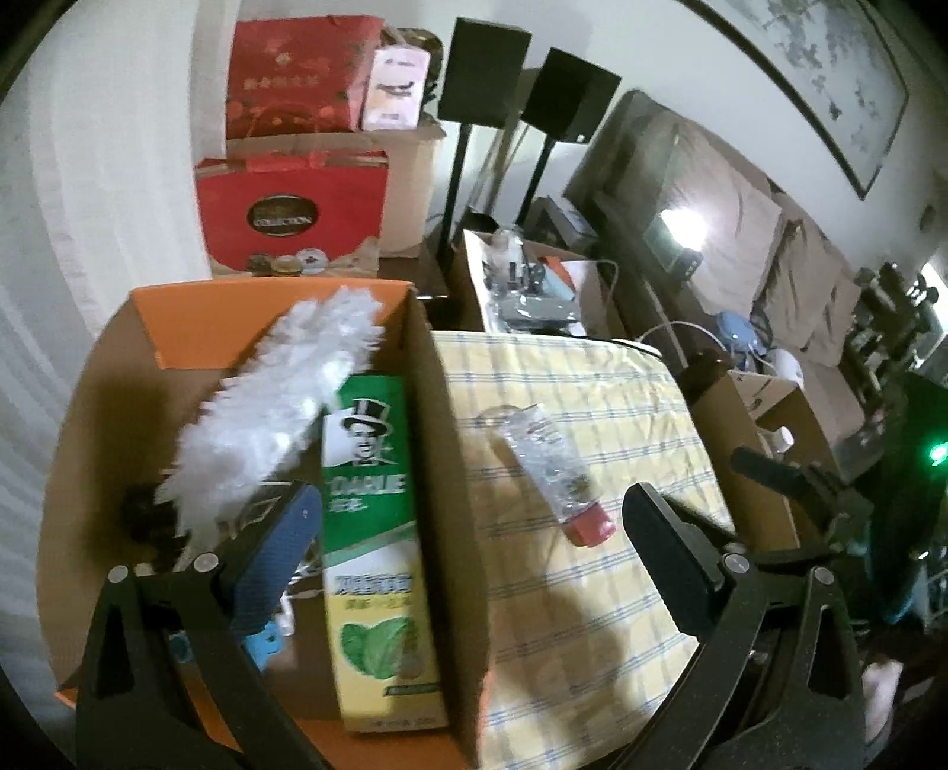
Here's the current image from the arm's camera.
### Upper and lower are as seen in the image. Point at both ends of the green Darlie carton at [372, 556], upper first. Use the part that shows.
[364, 375] and [399, 731]

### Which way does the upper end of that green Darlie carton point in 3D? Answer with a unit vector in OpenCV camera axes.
x=-0.17, y=-0.81, z=0.56

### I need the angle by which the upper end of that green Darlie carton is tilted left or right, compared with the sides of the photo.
6 degrees left

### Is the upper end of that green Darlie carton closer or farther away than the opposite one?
farther away

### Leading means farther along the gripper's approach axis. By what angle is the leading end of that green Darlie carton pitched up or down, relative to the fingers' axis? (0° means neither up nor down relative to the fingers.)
39 degrees up

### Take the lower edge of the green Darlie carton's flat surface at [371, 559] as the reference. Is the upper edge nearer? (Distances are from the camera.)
no

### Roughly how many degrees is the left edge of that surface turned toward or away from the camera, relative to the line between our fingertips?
9 degrees toward

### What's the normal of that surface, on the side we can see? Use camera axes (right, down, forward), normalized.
x=0.19, y=-0.58, z=-0.79

